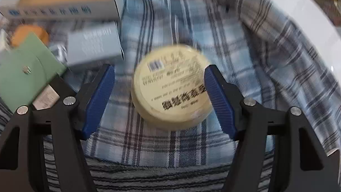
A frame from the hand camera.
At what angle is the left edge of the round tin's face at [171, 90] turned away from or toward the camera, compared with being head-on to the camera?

2° toward the camera

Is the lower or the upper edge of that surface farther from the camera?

The upper edge

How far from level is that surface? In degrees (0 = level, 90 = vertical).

1°

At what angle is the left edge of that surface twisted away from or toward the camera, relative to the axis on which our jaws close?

2° away from the camera

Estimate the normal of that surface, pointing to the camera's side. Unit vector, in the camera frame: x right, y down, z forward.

(0.03, -0.25, -0.97)

